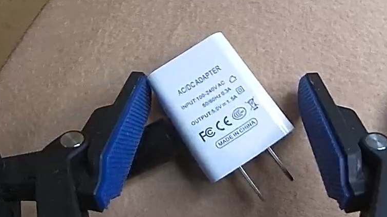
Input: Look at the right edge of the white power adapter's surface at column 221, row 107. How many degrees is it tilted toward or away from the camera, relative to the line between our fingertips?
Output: toward by 3°
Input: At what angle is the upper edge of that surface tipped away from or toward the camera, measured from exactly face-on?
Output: away by 11°
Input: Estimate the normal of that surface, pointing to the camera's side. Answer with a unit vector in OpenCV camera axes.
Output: [-0.13, -0.19, -0.97]
